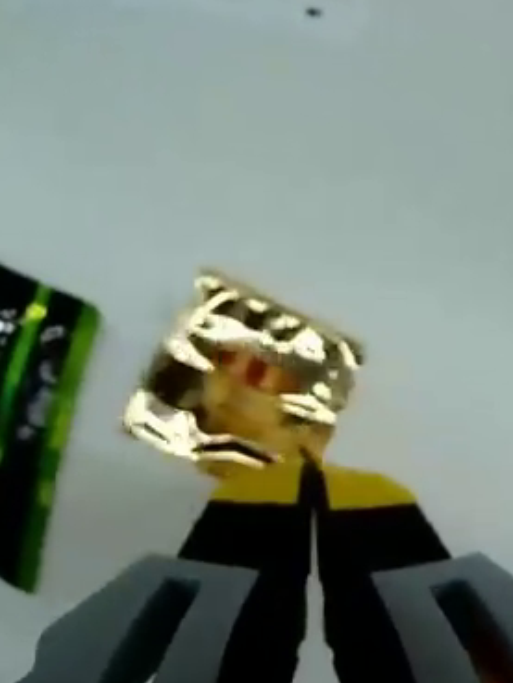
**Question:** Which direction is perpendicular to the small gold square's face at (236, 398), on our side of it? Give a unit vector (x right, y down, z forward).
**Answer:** [0.03, -0.13, -0.99]

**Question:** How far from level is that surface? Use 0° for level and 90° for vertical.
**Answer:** 3°.

